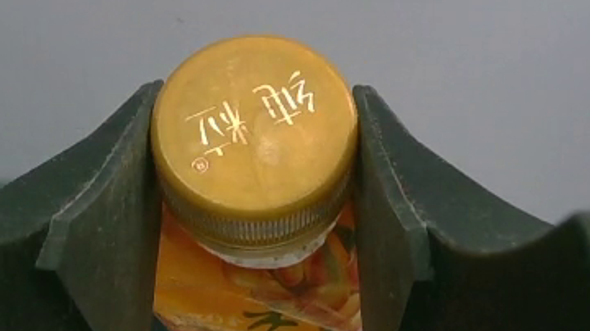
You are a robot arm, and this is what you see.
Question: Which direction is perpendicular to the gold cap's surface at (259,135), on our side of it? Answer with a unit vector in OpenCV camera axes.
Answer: x=0.07, y=-0.38, z=-0.92

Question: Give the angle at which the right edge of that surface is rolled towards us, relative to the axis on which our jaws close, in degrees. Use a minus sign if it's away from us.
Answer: -4

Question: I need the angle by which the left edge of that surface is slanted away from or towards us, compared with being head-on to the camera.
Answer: towards by 1 deg

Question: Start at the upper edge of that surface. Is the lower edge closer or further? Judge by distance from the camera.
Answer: closer

